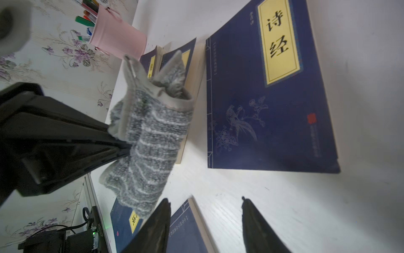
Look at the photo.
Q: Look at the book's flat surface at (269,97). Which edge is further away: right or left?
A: Left.
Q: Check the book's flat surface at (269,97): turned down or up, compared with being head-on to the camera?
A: Up.
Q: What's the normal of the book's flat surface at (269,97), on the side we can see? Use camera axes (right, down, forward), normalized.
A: (-0.72, -0.15, -0.68)
